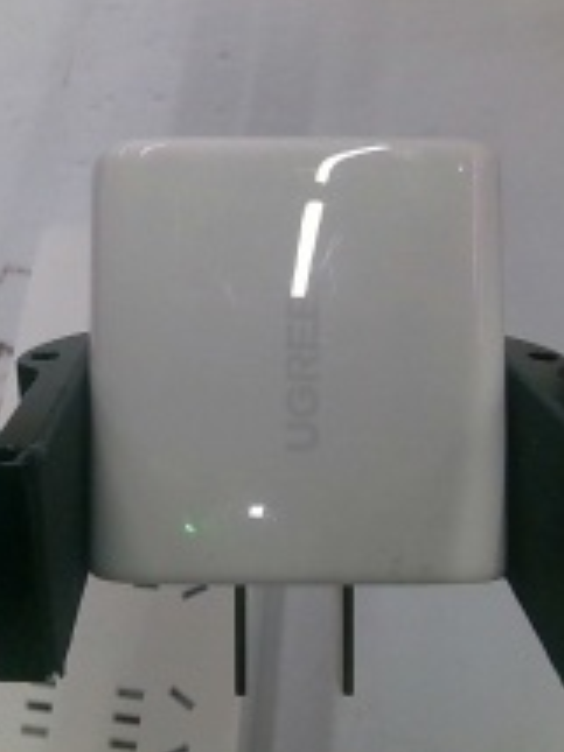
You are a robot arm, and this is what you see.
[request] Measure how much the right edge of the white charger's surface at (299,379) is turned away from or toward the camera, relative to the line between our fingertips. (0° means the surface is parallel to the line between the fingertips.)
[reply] 1 degree toward.
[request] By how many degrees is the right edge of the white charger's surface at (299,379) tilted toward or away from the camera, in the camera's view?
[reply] 5 degrees away.
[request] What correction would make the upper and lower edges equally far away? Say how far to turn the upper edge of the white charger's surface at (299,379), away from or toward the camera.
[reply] Turn it 2 degrees toward the camera.
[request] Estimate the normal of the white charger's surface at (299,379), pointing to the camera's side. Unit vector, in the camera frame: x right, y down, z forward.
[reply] [0.07, -0.05, -1.00]
